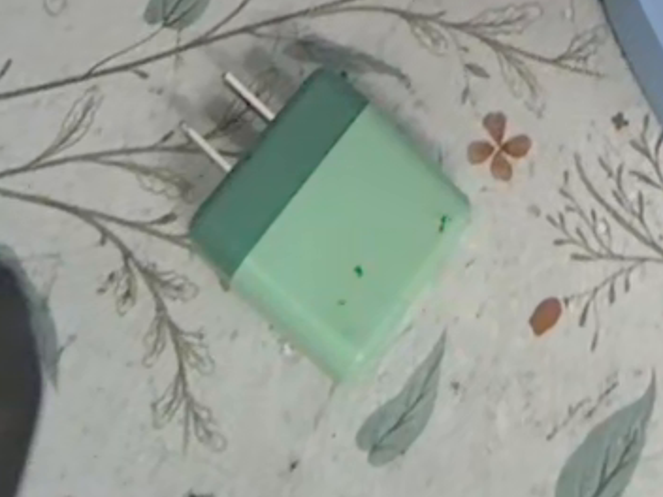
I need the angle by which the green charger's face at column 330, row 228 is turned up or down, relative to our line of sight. 6° up.
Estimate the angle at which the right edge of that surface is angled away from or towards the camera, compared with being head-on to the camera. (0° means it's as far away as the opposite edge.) 3° away from the camera.
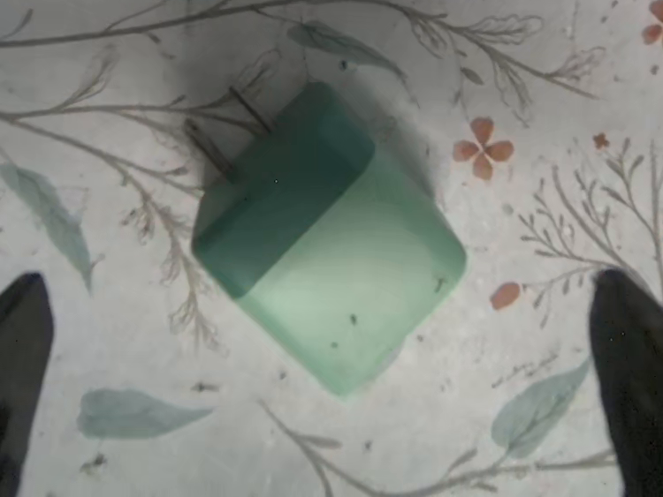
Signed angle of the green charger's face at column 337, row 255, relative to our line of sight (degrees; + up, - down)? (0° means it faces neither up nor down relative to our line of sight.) -29
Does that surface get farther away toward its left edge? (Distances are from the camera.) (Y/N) N
